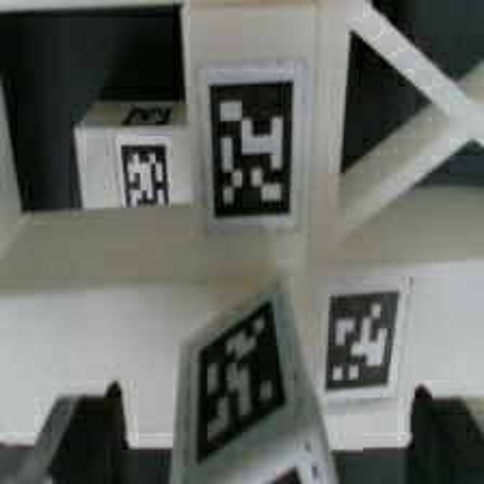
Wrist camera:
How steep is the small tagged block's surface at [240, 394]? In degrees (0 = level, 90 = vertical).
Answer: 86 deg
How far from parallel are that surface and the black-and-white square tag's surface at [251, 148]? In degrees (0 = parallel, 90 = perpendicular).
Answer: 86 deg
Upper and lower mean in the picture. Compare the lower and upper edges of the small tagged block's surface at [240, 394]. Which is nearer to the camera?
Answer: lower
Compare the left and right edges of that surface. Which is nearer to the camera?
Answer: right
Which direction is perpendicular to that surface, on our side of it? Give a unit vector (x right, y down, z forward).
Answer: [-0.41, -0.76, -0.50]
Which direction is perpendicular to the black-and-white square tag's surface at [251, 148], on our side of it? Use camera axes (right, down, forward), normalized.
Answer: [0.04, 0.47, -0.88]
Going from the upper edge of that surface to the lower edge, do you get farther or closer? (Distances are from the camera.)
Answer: farther
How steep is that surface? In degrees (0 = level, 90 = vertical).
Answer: 1 deg
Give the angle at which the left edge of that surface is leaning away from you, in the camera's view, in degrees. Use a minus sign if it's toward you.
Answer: -4
